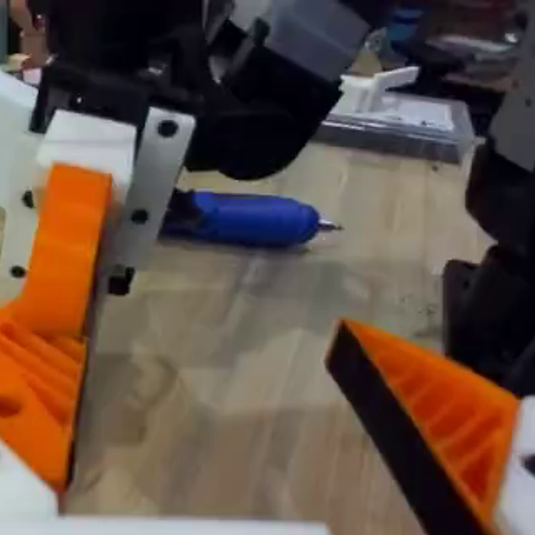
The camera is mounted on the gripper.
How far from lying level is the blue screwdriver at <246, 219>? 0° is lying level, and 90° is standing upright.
2 deg
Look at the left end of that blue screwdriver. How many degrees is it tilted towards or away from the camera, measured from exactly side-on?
towards by 8 deg
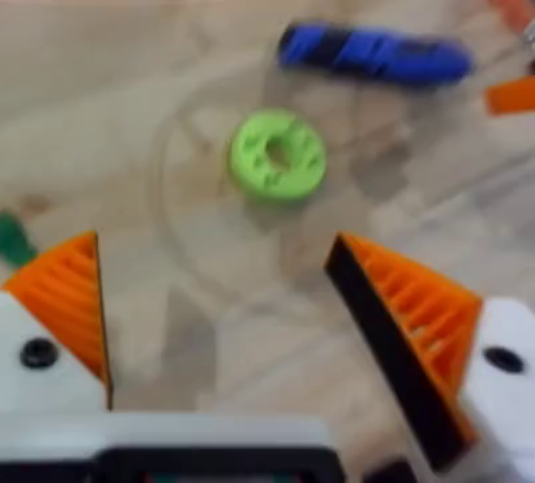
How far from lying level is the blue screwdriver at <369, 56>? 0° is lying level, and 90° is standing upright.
4 deg
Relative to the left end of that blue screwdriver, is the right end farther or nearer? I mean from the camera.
farther
